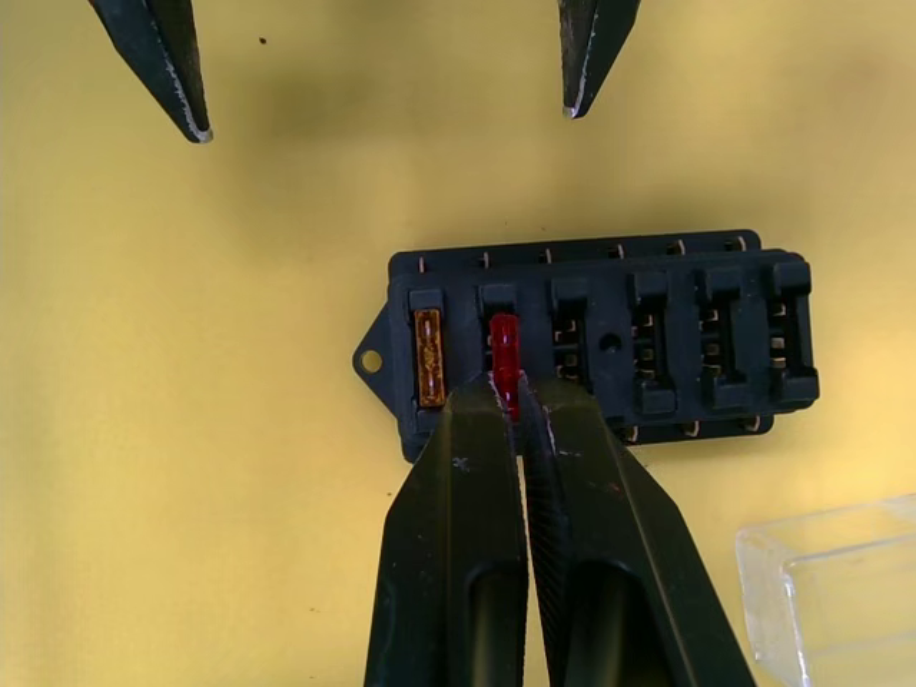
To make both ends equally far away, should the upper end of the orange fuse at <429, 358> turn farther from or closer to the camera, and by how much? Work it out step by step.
Ends: upper <426, 308>; lower <433, 407>
Axis, lower to upper (right, down, forward): [-0.07, -1.00, 0.06]
Result: Turn it 2° closer to the camera
